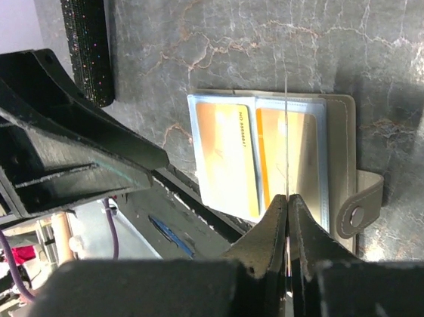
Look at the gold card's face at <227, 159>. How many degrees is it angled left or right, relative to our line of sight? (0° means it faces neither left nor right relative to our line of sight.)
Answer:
Left by 48 deg.
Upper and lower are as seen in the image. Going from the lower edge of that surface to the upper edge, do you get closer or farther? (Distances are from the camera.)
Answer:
Closer.
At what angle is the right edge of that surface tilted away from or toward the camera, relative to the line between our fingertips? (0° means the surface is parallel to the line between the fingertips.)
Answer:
Toward the camera by 35 deg.
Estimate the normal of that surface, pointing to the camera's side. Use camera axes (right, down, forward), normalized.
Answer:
x=-0.74, y=0.28, z=-0.61
